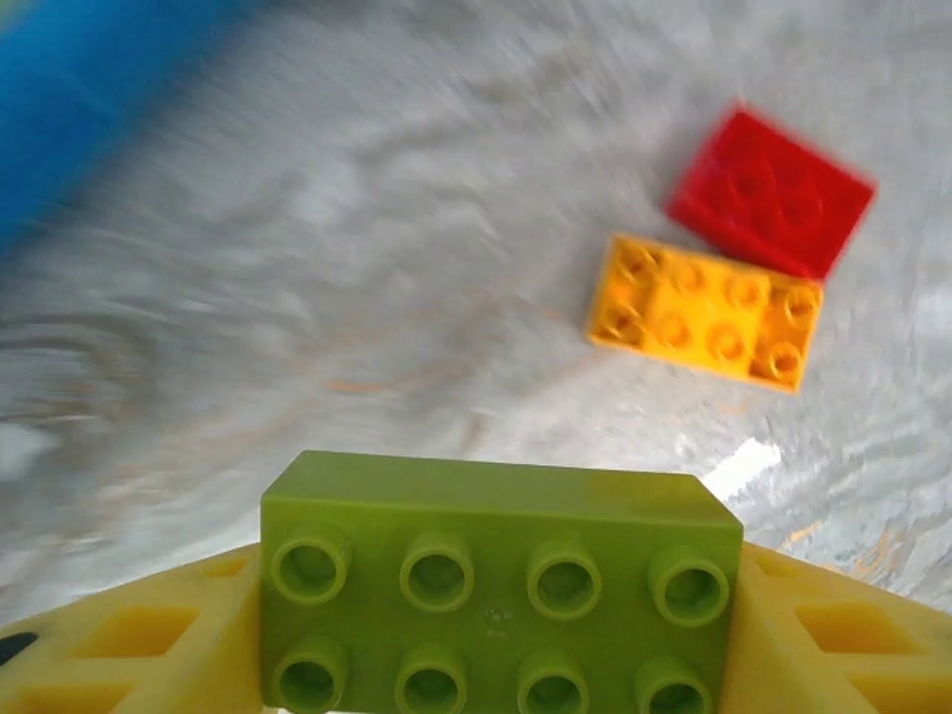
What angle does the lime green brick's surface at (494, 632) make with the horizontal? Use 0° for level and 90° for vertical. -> 5°.
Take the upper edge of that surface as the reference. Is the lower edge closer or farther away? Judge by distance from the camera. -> Farther away.
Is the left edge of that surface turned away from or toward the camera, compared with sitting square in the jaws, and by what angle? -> 0°.
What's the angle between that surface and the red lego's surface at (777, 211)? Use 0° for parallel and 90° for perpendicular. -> 2°.
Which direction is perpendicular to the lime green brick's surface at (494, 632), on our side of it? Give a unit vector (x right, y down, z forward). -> [-0.03, 0.13, -0.99]
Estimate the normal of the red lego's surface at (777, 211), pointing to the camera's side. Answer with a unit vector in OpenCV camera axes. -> [-0.06, 0.11, -0.99]
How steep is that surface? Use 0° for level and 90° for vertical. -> 5°.
